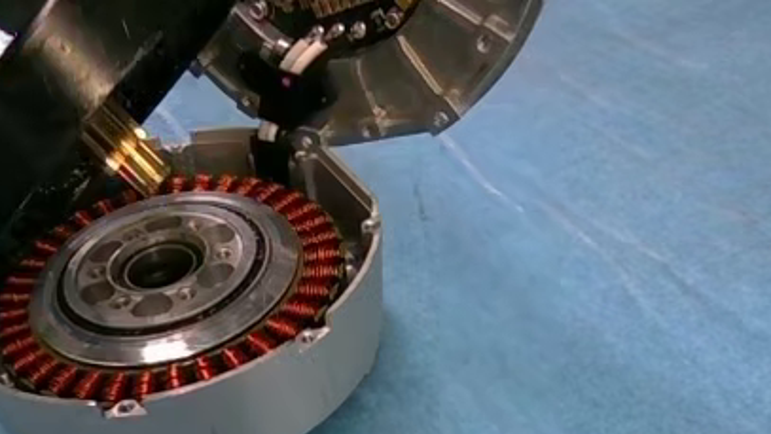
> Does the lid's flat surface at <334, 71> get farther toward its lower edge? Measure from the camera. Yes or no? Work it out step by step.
Normal (right, down, forward): x=-0.37, y=0.53, z=-0.76
Result: yes
